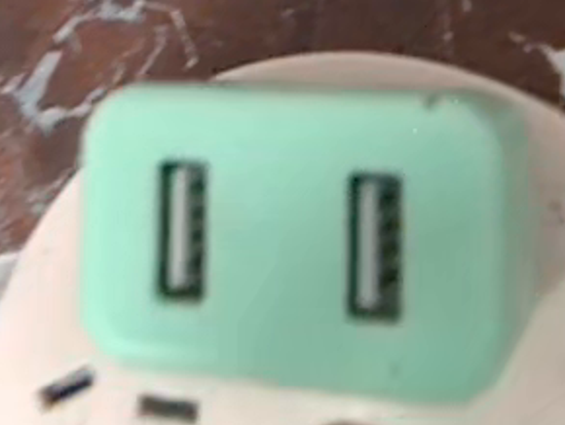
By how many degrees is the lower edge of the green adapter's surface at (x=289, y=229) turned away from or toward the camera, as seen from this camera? 4 degrees away
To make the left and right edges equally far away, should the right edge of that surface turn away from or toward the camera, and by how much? turn it 13 degrees away from the camera
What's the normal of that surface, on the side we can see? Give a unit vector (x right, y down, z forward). x=-0.22, y=0.07, z=-0.97
